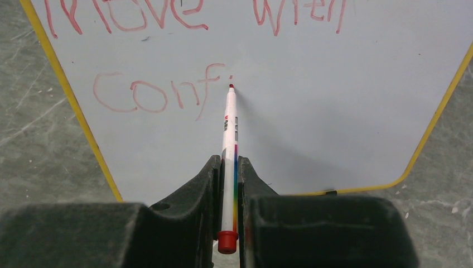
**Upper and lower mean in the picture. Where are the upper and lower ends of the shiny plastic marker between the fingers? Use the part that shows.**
231,84 and 229,253

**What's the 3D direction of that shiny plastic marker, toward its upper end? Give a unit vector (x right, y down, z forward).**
(-0.01, -0.62, 0.78)

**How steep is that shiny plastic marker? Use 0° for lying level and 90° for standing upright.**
35 degrees

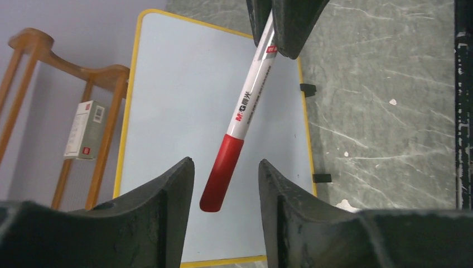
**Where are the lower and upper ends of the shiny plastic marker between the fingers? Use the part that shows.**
208,212 and 278,14

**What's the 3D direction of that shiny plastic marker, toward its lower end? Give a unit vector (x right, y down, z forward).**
(-0.34, 0.94, 0.10)

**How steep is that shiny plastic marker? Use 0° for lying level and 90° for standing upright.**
9 degrees

